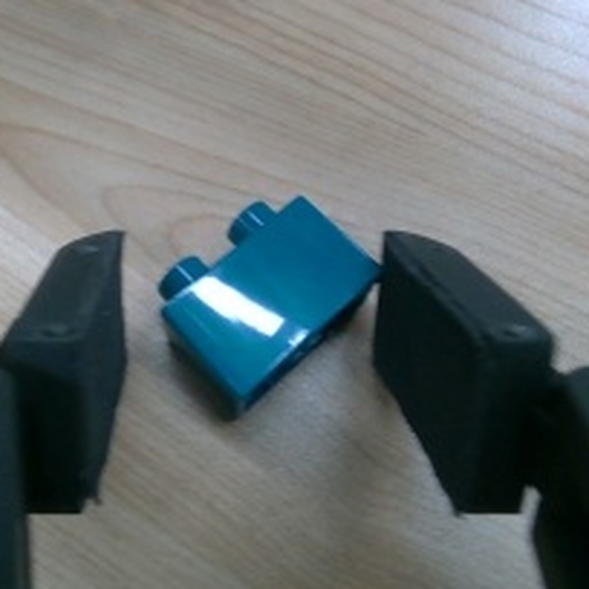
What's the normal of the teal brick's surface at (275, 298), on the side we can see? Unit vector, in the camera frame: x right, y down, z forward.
x=0.19, y=-0.38, z=-0.91
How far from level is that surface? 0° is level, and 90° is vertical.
5°
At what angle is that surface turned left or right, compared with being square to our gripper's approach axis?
3° right
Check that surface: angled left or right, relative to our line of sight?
right
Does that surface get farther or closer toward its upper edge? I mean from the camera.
farther
